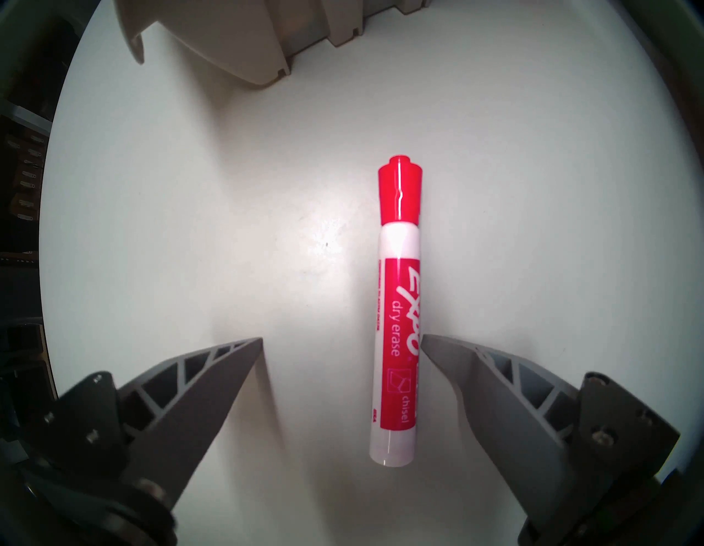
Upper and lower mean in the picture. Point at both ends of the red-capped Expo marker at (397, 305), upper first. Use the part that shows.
(399, 155) and (391, 466)
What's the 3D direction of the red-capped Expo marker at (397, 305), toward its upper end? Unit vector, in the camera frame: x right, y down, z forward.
[0.03, -1.00, 0.07]
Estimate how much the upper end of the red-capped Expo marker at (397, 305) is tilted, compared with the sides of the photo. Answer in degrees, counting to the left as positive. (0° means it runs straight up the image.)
-2
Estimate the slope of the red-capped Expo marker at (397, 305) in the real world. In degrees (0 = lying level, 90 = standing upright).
1 deg
